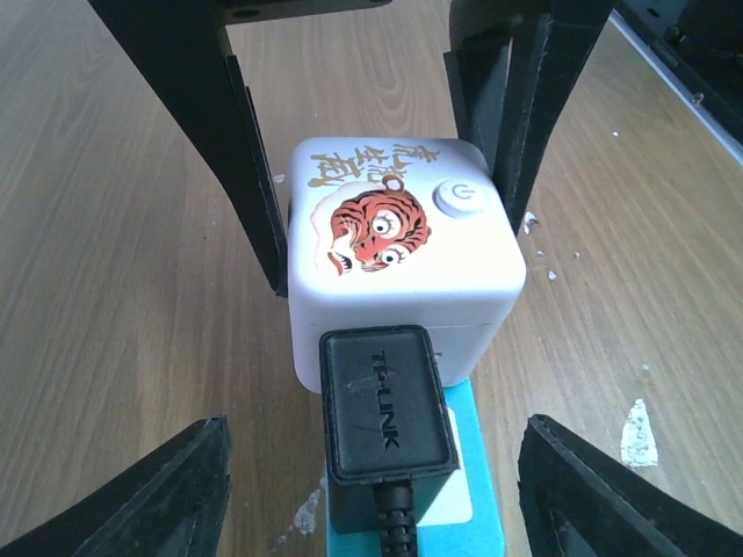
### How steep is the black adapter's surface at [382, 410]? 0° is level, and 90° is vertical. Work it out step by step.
Normal (right, down, forward): x=0.04, y=-0.61, z=-0.79
Up: x=0.01, y=-0.60, z=-0.80
Result: 2°

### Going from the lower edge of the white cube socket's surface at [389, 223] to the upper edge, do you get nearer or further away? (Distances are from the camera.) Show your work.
Normal (right, down, forward): x=0.09, y=-0.59, z=-0.81
Result: further away

